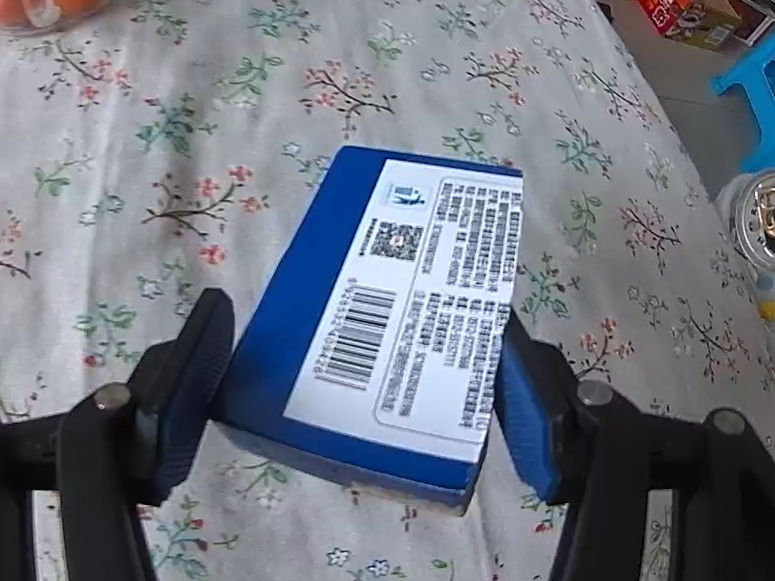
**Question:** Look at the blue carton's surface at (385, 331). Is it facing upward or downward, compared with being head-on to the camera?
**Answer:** Upward

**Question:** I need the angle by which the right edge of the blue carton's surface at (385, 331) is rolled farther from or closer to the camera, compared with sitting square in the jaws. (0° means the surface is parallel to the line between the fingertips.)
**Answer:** 5 degrees closer to the camera

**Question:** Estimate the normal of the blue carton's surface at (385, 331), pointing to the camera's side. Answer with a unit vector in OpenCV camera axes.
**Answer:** (-0.02, -0.53, -0.85)

